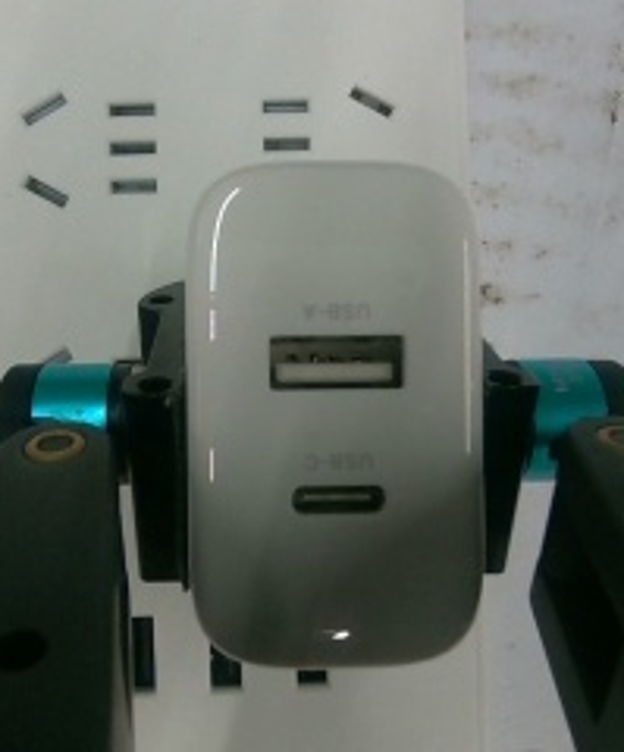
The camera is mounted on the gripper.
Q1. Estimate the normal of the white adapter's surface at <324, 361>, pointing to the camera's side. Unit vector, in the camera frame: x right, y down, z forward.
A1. (0.03, -0.01, -1.00)

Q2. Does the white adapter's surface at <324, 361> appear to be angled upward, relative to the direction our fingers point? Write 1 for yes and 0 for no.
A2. 1

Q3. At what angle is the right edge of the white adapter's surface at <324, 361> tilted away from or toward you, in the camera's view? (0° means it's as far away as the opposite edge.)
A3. 3 degrees away

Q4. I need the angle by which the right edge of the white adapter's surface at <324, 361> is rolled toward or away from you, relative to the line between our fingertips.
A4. 4 degrees toward

